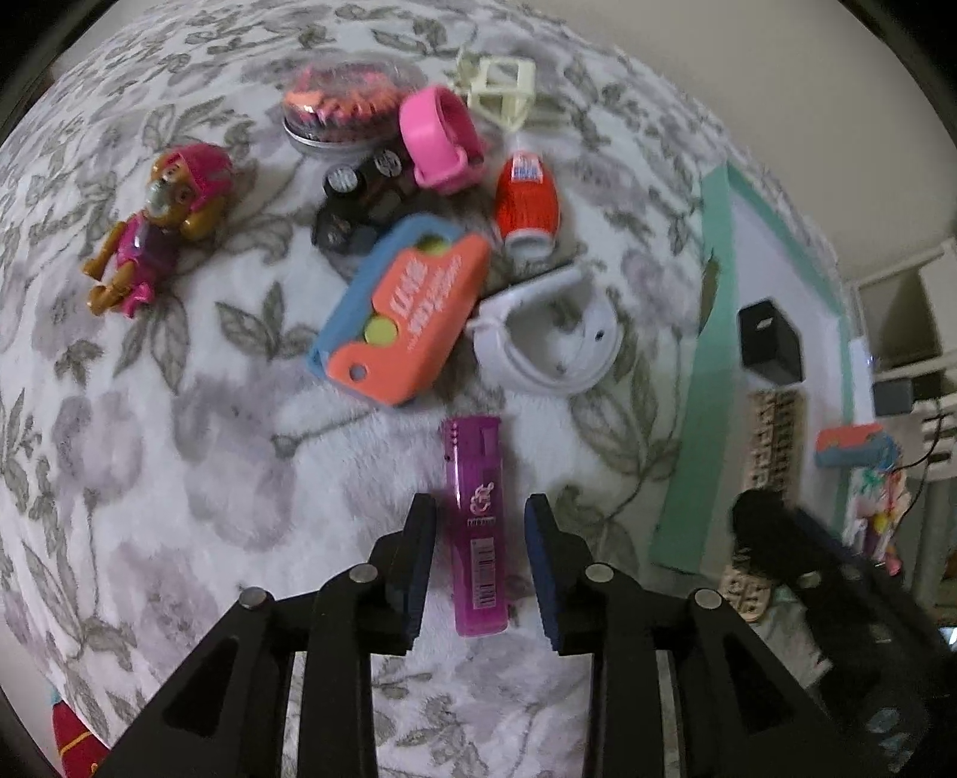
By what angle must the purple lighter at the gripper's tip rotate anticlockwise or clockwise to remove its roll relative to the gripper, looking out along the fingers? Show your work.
Ends: upper (471, 415); lower (483, 636)
Axis, lower to upper (right, down, forward): [-0.05, -0.99, 0.15]
Fingers: [-0.02, -0.21, 0.98]
Result: turn it 4 degrees clockwise
